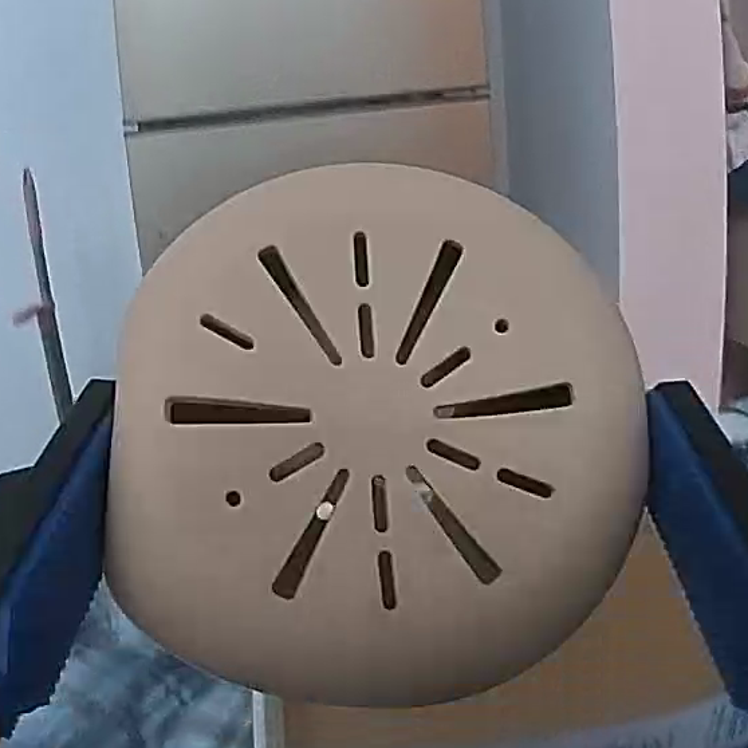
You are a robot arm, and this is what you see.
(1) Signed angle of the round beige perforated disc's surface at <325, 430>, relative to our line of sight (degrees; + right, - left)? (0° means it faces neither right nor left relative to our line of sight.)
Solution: 0
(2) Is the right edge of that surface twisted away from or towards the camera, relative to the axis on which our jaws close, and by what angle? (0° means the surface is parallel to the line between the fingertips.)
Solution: away from the camera by 3°
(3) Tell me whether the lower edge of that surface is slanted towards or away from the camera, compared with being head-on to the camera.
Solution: towards the camera
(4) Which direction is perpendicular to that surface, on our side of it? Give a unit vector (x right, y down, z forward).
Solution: x=0.05, y=-0.28, z=-0.96
